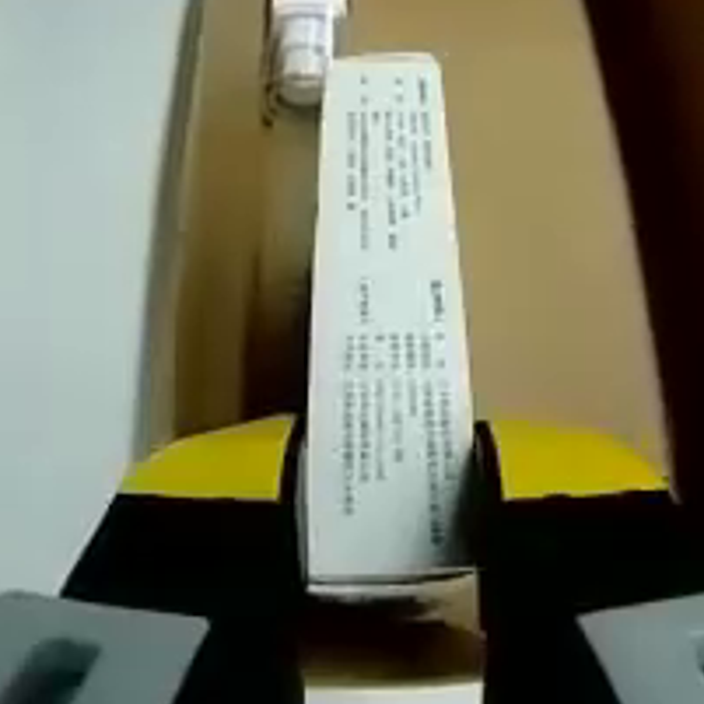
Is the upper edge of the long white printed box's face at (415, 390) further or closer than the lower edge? further
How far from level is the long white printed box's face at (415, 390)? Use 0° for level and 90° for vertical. 9 degrees
